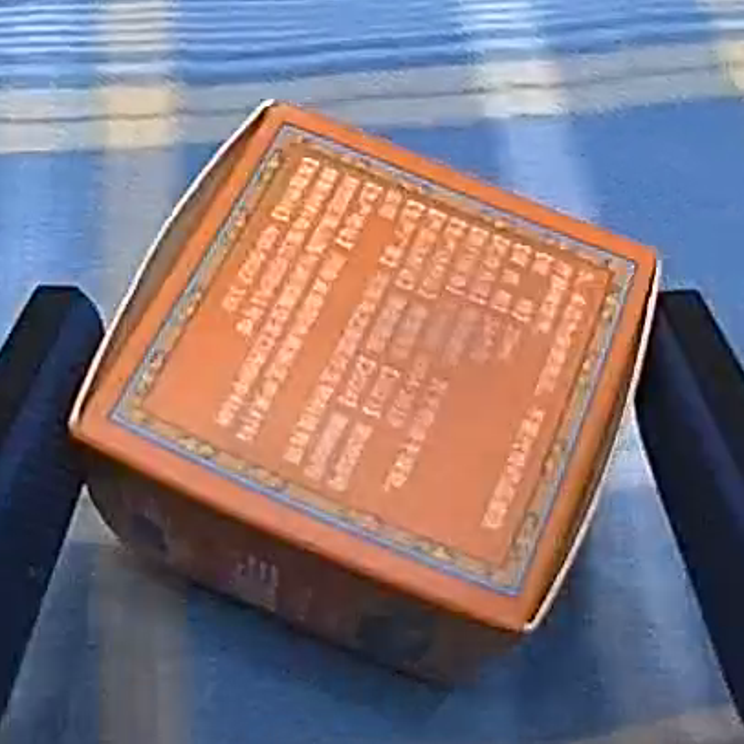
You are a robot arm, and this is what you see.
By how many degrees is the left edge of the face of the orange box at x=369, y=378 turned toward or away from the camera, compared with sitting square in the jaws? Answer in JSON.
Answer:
{"direction": "toward", "degrees": 5}
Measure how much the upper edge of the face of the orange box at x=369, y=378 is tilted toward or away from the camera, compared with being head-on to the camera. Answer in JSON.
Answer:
{"direction": "away", "degrees": 20}
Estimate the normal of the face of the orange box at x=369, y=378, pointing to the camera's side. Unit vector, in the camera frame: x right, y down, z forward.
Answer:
(0.10, -0.34, -0.93)
